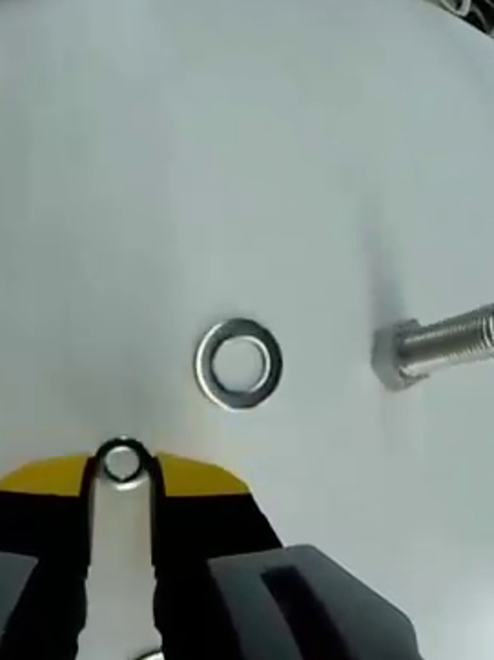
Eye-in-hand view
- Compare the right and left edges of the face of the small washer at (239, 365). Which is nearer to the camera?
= left
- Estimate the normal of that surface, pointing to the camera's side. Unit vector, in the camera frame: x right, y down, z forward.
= (0.32, -0.17, -0.93)
